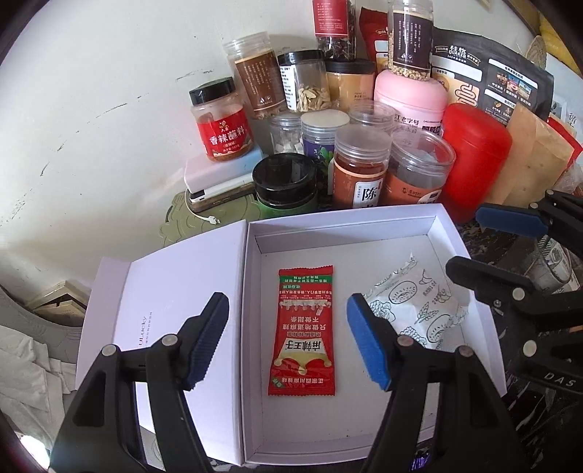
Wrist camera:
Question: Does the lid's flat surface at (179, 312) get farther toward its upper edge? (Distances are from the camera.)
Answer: Yes.

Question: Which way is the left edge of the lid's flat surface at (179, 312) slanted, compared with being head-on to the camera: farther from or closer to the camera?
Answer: Farther.

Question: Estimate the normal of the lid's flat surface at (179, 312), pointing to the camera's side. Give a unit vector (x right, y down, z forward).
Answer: x=-0.38, y=-0.54, z=-0.75

